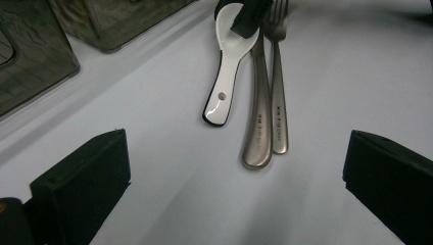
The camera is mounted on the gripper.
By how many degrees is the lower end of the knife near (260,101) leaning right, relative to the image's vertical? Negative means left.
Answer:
0
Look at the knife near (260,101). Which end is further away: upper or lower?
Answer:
upper
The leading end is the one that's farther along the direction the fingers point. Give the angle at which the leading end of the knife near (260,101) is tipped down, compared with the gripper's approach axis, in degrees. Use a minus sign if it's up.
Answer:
-35
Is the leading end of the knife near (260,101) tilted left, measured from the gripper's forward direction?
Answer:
no
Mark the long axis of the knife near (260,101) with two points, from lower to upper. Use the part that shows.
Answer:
(260,169) and (259,29)
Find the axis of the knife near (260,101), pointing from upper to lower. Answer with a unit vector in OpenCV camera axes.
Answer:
(-0.12, 0.79, -0.61)
